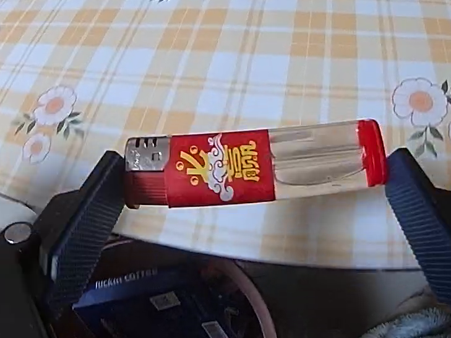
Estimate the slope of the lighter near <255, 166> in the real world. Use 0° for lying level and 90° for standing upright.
5 deg.
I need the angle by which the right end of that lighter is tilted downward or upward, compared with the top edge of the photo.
6 deg up.
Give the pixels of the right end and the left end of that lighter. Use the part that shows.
<384, 148> and <124, 176>
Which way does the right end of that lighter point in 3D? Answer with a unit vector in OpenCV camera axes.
(0.99, -0.10, -0.05)
